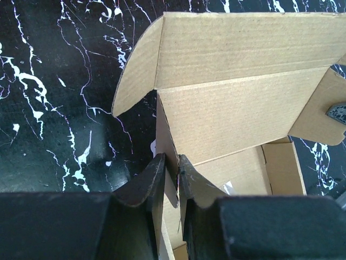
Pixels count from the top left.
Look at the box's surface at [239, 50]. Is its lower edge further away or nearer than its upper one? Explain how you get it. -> Normal (right, down, forward): x=0.37, y=0.72, z=-0.59
Result: Further away.
